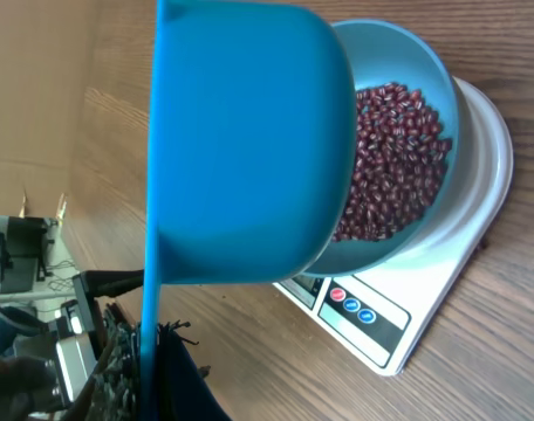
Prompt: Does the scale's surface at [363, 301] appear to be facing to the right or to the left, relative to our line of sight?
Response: Left.

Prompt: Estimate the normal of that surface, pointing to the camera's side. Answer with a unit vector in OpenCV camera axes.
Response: x=-0.71, y=0.04, z=-0.70

